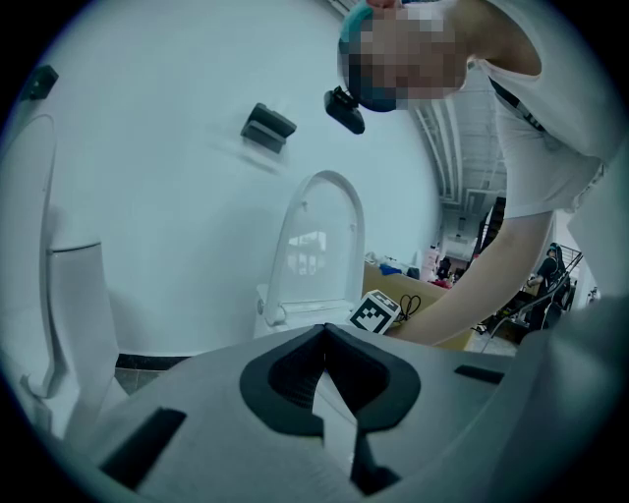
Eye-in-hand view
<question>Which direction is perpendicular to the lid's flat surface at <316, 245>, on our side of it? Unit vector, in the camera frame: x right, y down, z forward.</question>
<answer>x=0.61, y=0.06, z=-0.79</answer>
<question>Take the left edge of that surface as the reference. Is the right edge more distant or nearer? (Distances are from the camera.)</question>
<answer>More distant</answer>
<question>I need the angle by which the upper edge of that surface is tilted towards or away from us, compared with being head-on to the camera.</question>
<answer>2° towards</answer>
